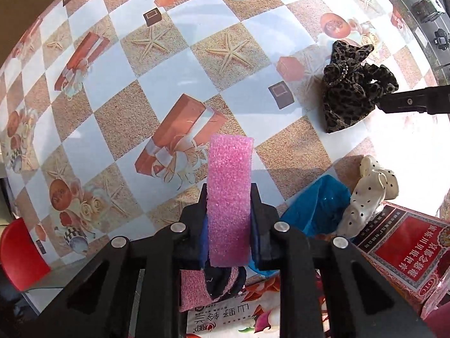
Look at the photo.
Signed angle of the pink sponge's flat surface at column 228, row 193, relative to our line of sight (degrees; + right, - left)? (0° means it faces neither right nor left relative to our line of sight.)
5
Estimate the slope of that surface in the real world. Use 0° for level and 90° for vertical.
4 degrees
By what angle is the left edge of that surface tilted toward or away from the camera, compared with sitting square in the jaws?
Toward by 4 degrees
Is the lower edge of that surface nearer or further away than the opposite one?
Further away
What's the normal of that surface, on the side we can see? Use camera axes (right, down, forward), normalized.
[0.07, 0.09, -0.99]
